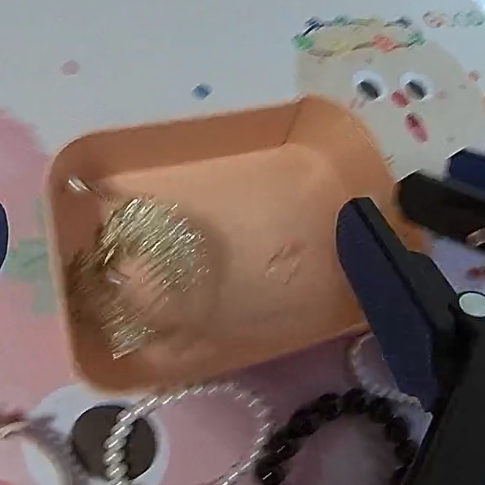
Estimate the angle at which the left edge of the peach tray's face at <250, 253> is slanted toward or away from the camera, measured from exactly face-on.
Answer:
toward by 16 deg
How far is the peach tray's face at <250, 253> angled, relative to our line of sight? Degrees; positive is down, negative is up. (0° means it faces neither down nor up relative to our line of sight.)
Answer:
-21
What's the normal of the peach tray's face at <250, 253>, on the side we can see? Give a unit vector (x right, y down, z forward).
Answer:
(0.24, -0.37, -0.90)
